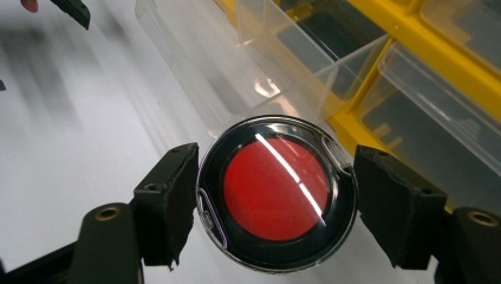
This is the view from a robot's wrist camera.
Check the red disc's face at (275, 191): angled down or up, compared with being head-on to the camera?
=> up
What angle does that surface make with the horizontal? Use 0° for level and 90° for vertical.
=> 5 degrees
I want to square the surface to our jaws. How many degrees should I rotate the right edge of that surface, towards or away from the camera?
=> turn it 3 degrees away from the camera
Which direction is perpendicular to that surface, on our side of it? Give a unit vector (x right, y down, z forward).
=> [-0.05, -0.35, -0.94]
